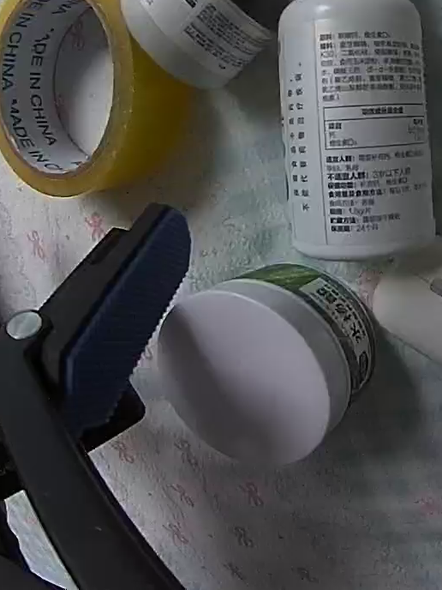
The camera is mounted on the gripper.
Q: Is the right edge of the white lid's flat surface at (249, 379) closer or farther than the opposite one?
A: closer
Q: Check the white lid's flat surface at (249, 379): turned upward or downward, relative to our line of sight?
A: downward
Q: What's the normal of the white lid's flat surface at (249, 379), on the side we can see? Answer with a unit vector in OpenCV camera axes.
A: x=-0.51, y=0.25, z=-0.82
